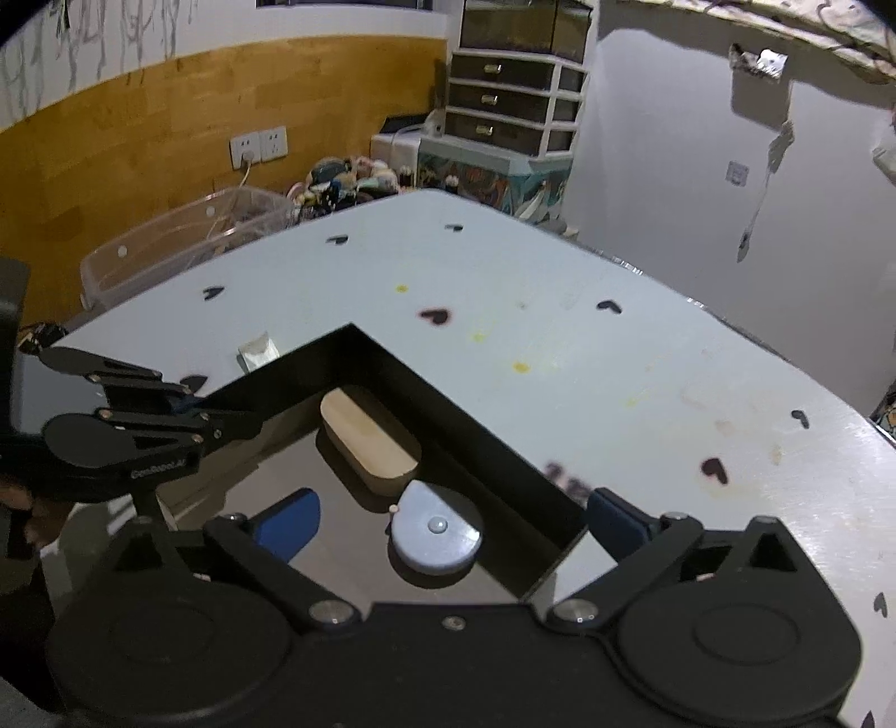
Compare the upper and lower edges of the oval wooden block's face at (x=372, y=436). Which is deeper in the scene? Upper.
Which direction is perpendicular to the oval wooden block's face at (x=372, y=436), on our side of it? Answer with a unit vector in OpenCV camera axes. [0.04, -0.74, -0.67]
